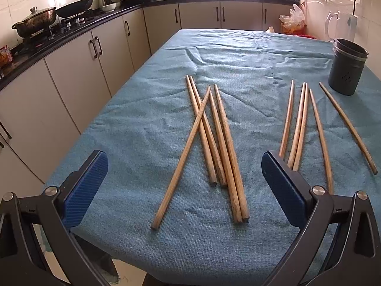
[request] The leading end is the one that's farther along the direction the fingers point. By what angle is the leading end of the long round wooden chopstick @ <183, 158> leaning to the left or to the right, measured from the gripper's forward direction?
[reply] right by 19°
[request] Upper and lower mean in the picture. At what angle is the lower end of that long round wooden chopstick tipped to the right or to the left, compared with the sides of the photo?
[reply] left by 21°
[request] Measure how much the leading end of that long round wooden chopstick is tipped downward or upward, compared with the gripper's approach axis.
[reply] up by 23°
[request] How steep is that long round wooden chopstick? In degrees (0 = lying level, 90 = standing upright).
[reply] 1°
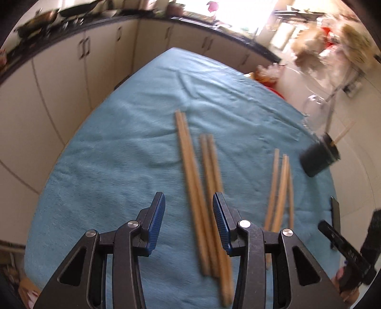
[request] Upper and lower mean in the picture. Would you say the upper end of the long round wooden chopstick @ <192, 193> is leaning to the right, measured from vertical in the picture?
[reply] no
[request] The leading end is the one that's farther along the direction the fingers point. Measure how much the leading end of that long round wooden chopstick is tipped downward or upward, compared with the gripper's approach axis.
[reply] up by 44°
